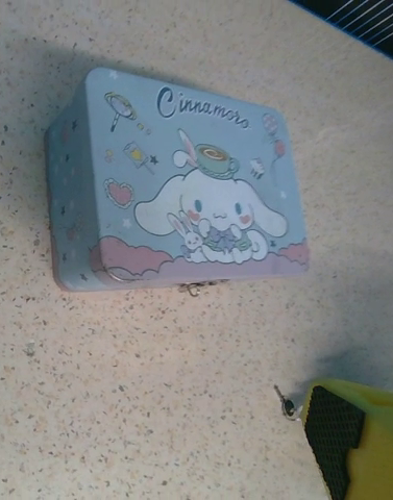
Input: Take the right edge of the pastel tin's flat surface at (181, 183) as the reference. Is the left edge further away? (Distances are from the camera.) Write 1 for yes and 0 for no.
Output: 0
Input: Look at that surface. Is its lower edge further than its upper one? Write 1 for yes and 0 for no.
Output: 0
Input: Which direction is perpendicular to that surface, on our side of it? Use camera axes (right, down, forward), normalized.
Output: x=0.65, y=-0.19, z=-0.73
